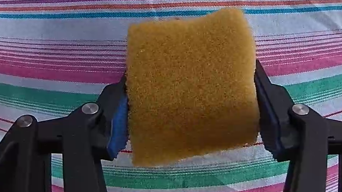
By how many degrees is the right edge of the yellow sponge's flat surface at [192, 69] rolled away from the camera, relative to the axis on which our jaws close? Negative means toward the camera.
-1

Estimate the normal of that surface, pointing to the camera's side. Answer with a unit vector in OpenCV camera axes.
(-0.12, -0.04, -0.99)

